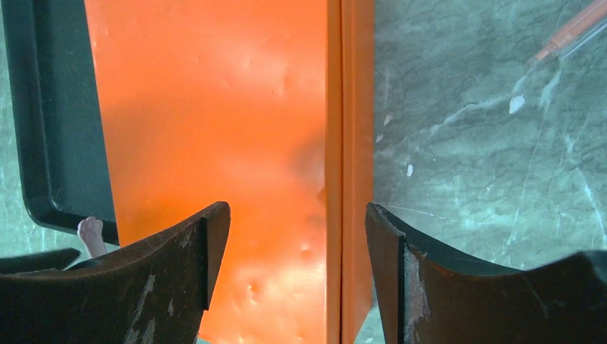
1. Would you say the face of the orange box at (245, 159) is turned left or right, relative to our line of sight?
left
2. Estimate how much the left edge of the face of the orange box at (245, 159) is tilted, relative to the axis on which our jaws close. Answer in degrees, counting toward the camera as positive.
-25
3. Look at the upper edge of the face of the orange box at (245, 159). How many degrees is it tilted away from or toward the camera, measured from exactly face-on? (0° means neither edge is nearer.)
toward by 6 degrees
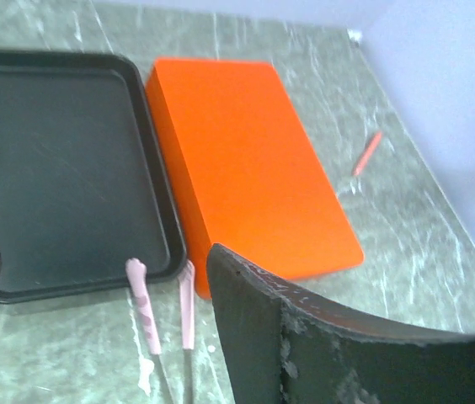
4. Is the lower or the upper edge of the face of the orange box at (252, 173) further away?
upper
